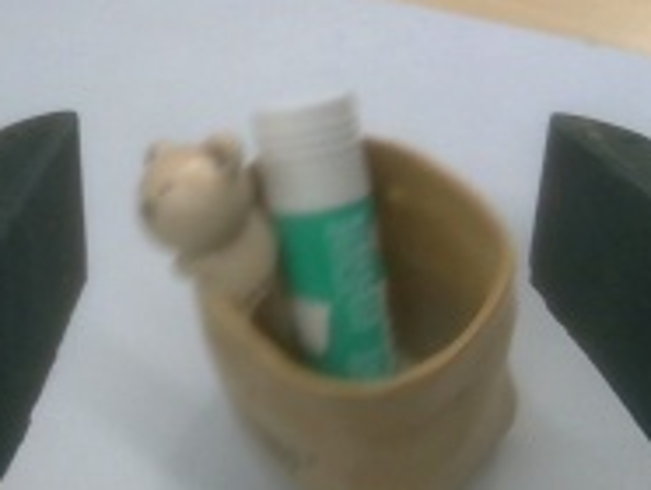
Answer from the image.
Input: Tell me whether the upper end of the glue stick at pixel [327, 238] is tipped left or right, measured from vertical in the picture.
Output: left
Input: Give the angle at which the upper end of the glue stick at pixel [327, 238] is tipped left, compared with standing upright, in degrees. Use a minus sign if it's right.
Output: 1
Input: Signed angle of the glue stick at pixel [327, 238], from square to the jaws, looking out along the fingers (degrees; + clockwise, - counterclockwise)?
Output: -13
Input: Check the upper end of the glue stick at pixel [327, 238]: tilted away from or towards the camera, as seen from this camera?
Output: towards the camera
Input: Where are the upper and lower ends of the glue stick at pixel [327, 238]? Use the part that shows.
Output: [297, 103] and [358, 381]
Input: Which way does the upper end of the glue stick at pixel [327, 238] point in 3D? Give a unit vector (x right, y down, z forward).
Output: x=-0.20, y=-0.94, z=-0.27
